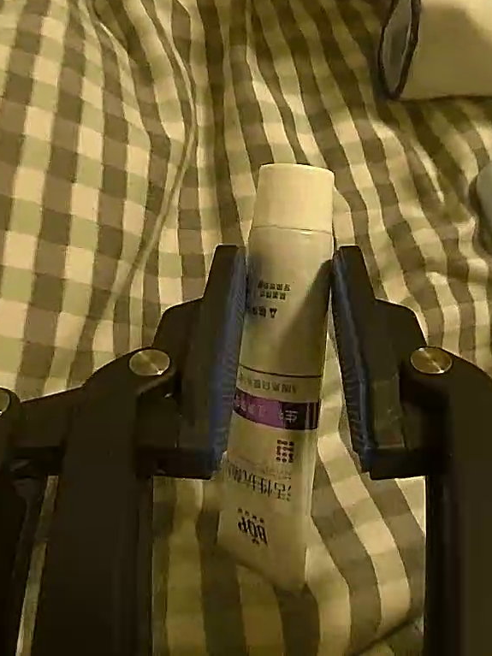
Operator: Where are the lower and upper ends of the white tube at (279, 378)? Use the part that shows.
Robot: (255, 587) and (301, 165)
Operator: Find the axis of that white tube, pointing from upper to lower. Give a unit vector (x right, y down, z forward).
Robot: (-0.10, 0.97, 0.21)
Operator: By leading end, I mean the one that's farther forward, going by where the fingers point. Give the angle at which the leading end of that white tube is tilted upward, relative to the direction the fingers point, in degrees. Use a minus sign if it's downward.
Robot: 65
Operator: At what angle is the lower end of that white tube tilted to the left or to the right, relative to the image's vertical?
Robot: 6 deg to the left.
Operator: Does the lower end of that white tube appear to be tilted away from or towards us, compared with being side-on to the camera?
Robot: Away from us.
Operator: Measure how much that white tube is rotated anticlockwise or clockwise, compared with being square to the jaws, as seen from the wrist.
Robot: 6 deg clockwise.
